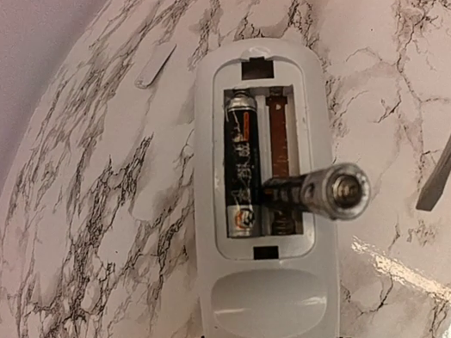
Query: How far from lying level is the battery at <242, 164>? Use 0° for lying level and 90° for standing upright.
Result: 8 degrees
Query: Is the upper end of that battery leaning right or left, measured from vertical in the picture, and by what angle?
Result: 1 degree left
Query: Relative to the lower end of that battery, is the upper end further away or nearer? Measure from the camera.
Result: further away
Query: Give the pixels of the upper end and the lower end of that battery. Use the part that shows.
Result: <241, 90> and <243, 237>
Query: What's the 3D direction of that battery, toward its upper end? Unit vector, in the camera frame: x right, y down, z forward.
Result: (-0.01, -0.98, 0.20)
